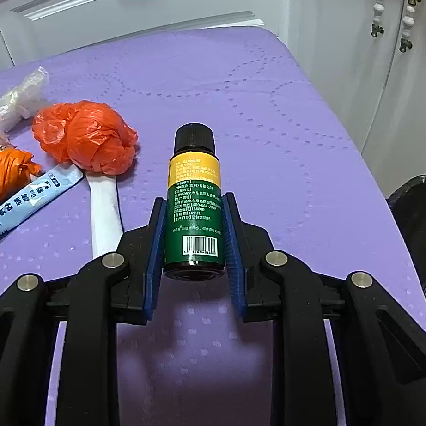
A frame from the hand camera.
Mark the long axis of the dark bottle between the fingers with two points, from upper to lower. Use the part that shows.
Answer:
column 196, row 123 and column 192, row 280
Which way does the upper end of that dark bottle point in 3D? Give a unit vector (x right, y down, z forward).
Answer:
x=-0.01, y=-0.91, z=0.41
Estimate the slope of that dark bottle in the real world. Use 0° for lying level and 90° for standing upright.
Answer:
8 deg.
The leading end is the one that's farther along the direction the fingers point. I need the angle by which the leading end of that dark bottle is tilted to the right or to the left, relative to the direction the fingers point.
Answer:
To the right by 2 deg.
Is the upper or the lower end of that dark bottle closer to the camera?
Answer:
The lower end.
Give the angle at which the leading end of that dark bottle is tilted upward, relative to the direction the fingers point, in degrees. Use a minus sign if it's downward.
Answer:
35
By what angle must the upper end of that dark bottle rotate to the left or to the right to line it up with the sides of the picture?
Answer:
Turn it to the left by 2 deg.
